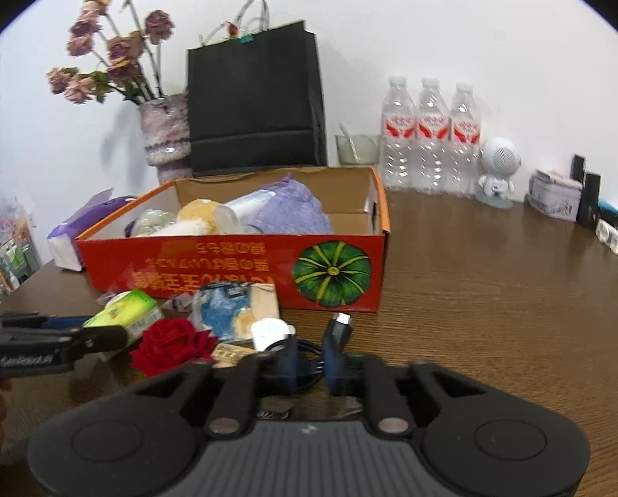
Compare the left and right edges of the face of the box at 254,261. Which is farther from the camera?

Left.

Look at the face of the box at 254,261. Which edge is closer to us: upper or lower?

Upper.

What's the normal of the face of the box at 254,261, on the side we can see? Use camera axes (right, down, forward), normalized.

(-0.17, 0.48, -0.86)

